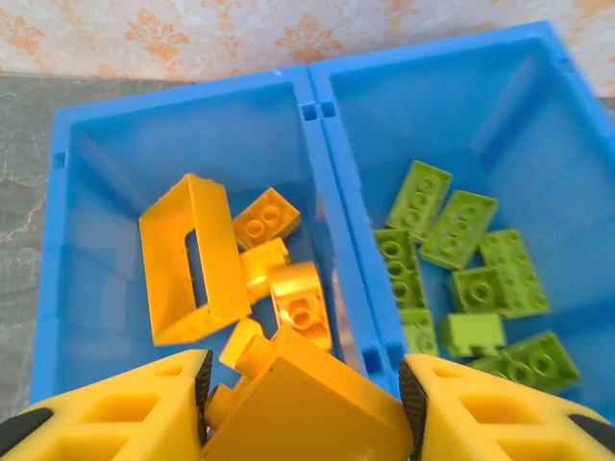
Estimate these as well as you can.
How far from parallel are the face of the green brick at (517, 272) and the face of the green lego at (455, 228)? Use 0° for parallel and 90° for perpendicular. 10 degrees
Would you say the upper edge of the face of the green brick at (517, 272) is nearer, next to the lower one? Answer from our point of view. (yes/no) no
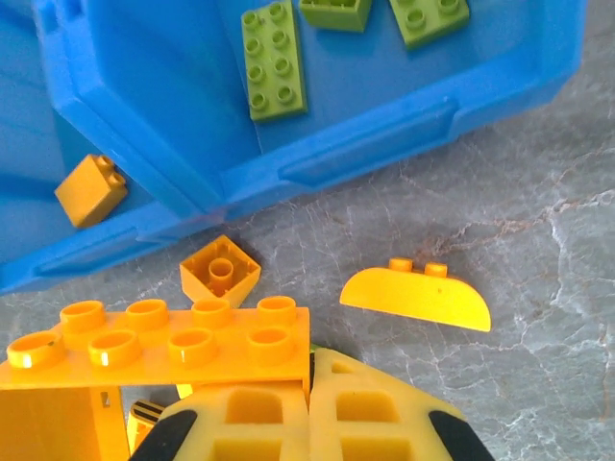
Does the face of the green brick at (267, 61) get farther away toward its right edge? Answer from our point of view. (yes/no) no
